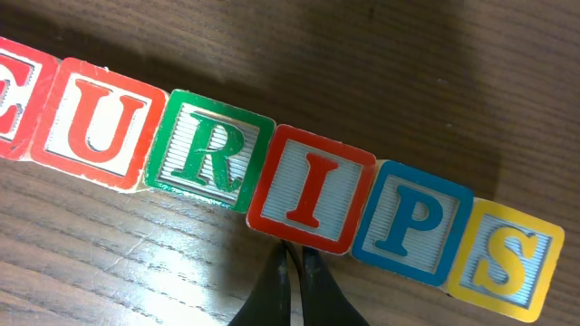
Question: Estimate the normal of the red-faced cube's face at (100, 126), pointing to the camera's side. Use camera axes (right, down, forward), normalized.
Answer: [0.07, 0.01, -1.00]

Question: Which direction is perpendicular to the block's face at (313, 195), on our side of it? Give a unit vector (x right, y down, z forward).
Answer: [0.07, 0.01, -1.00]

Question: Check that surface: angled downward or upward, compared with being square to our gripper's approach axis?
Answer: upward

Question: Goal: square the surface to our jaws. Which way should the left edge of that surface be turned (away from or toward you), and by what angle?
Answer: turn it away from me by 4 degrees

